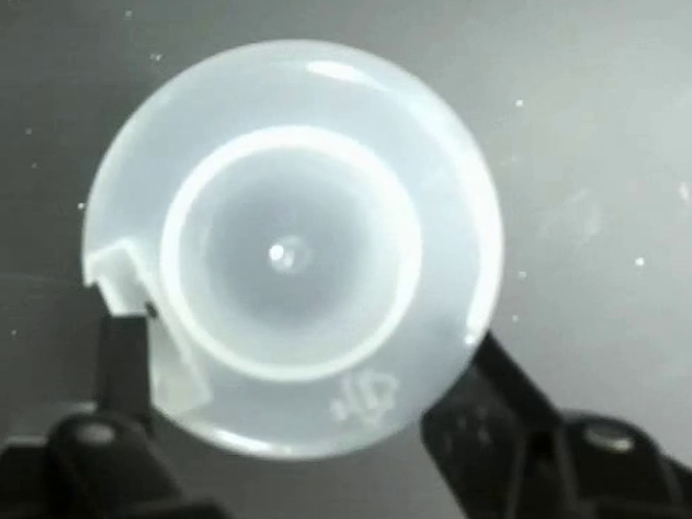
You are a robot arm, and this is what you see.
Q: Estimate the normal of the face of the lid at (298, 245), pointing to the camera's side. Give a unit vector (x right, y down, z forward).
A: x=-0.08, y=-0.10, z=-0.99
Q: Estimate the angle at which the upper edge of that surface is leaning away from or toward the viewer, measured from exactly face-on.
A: away from the viewer by 6°
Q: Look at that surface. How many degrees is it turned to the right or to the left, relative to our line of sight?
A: to the left by 7°
